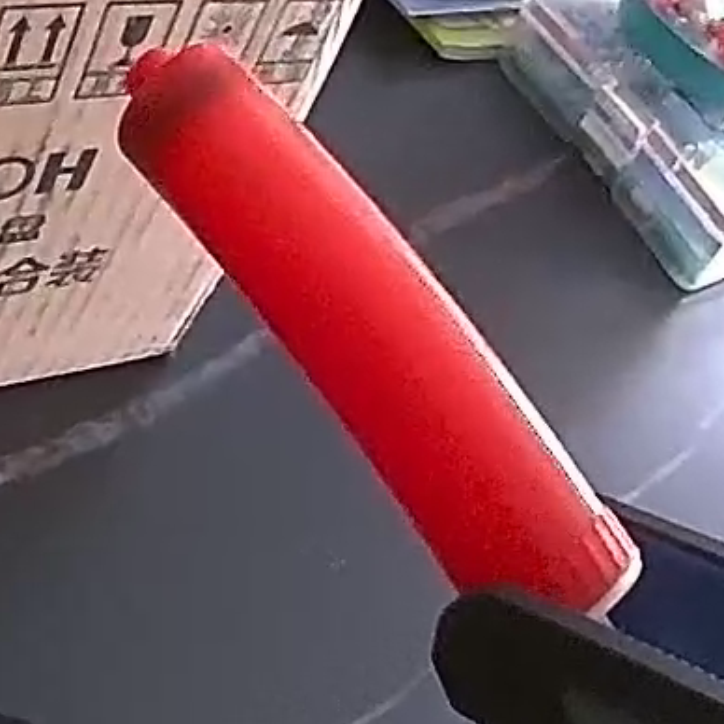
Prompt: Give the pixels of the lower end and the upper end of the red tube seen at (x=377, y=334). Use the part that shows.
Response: (x=579, y=631) and (x=141, y=57)

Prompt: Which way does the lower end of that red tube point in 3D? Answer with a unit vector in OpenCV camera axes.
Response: x=0.62, y=0.77, z=-0.14

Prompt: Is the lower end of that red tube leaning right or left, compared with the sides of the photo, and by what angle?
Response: 37° right

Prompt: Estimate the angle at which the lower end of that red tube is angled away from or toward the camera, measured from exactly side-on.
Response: 9° toward

